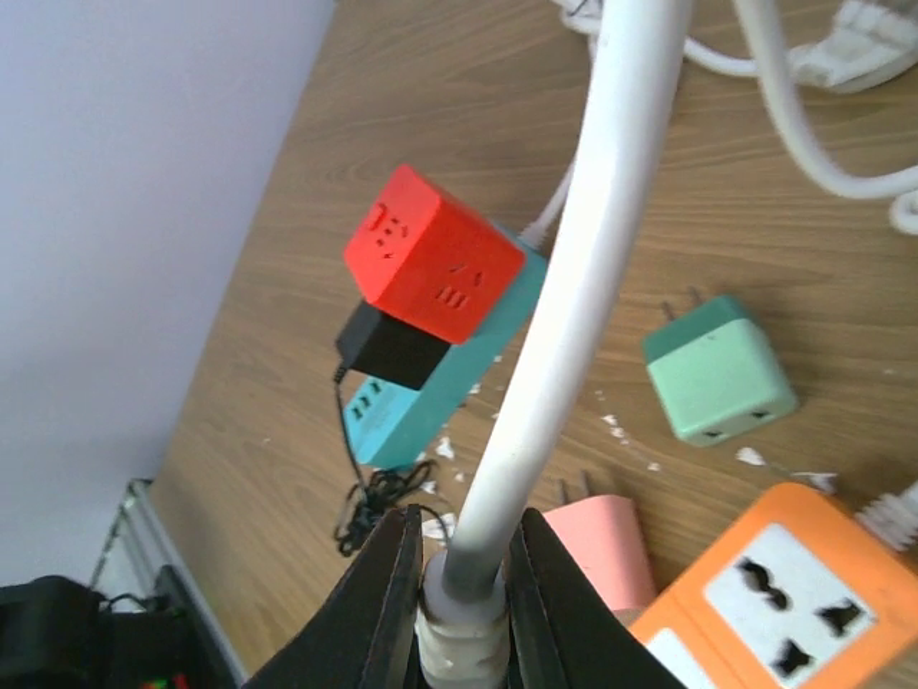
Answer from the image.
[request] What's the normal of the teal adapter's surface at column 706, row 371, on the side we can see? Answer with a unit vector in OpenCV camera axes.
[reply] [-0.70, -0.26, -0.66]
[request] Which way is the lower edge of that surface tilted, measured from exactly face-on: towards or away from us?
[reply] towards
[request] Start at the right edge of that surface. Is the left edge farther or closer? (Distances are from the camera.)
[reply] farther
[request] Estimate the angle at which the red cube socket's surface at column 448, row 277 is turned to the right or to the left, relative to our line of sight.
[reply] right by 25 deg
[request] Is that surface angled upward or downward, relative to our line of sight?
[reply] down
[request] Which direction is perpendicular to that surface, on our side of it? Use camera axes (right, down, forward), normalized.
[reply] [0.39, 0.54, -0.74]
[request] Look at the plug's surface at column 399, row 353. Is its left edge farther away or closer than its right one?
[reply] closer
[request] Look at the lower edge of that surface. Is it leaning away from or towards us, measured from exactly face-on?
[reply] away
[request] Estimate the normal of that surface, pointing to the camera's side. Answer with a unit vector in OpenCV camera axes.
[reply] [0.40, 0.56, -0.72]
